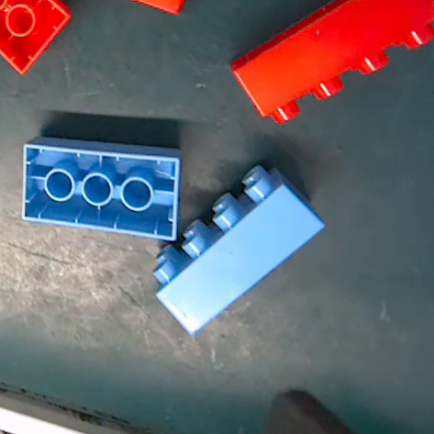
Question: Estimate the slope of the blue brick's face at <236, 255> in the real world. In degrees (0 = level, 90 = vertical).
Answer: 1 degree.

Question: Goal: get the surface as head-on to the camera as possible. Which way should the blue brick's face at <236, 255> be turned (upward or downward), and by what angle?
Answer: Turn it upward by 17 degrees.

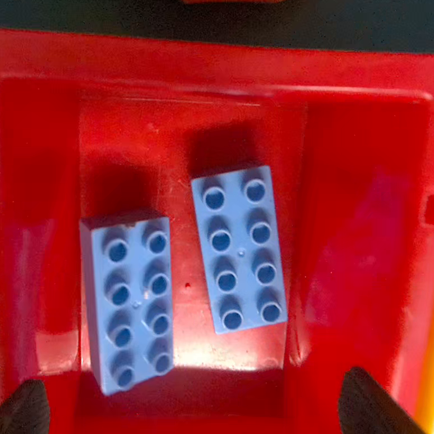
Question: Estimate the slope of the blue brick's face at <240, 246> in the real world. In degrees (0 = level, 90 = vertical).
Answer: 4 degrees.

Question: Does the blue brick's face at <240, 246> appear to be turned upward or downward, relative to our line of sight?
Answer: Downward.

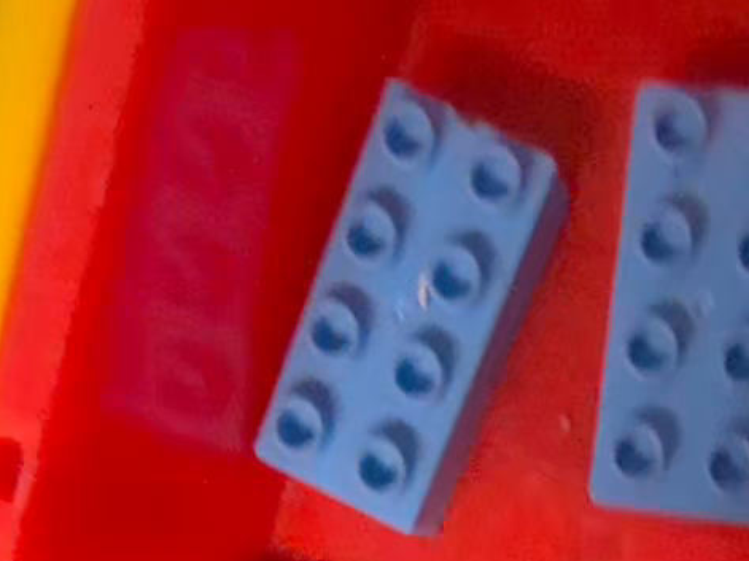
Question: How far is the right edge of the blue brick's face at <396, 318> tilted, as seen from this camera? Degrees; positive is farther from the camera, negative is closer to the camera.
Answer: -12

